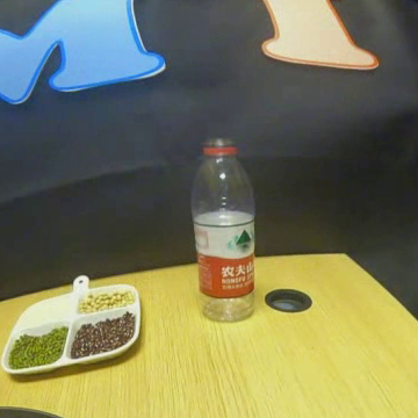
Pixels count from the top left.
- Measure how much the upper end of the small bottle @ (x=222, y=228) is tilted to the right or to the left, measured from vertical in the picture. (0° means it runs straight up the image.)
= to the left by 4°
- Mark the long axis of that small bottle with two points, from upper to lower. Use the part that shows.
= (x=215, y=138) and (x=227, y=321)
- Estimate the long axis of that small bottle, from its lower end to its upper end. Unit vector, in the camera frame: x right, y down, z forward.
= (-0.06, -1.00, -0.05)
